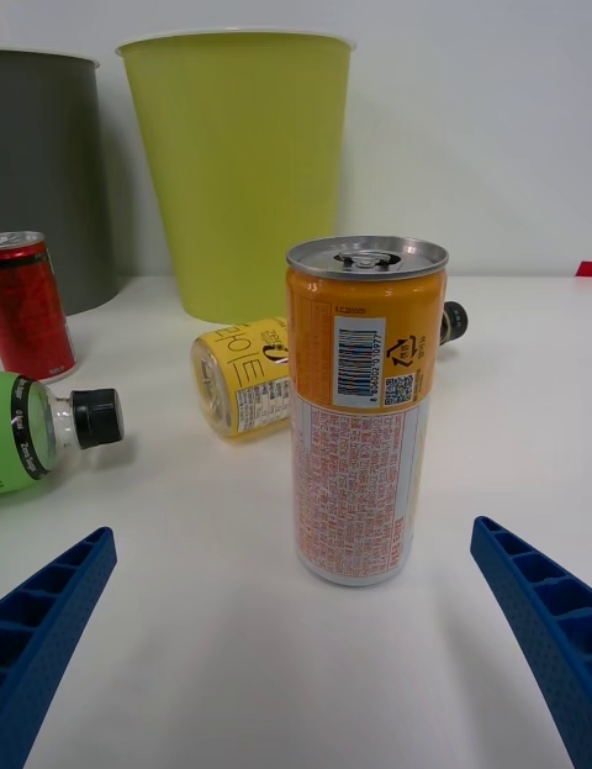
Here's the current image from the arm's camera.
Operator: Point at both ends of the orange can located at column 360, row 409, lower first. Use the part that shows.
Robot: column 353, row 585 and column 367, row 236
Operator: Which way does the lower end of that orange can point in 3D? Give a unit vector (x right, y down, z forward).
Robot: [0.04, 0.87, 0.49]
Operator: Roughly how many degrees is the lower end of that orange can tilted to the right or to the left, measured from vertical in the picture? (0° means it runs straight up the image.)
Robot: left by 2 degrees
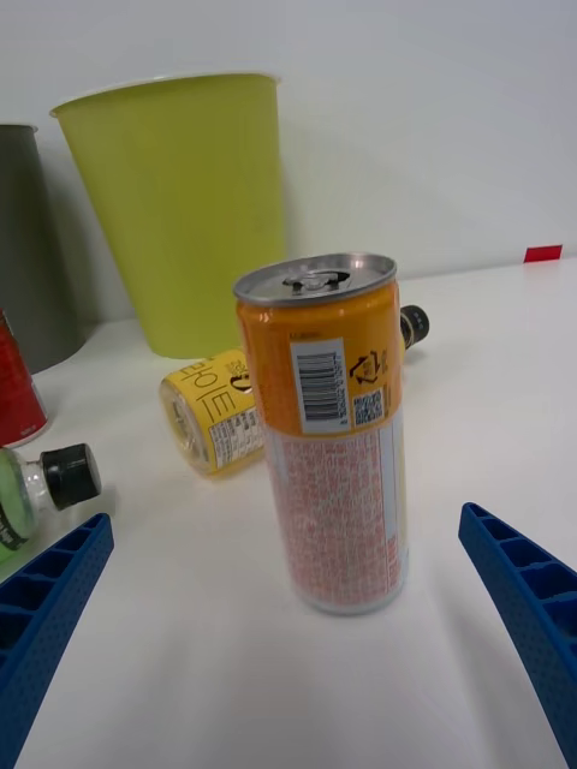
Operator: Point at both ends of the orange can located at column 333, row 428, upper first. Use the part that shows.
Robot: column 317, row 256 and column 350, row 612
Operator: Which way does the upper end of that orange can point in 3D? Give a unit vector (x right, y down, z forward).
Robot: [-0.12, -0.88, -0.45]
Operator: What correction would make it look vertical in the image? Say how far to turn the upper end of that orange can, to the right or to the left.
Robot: turn it right by 5 degrees
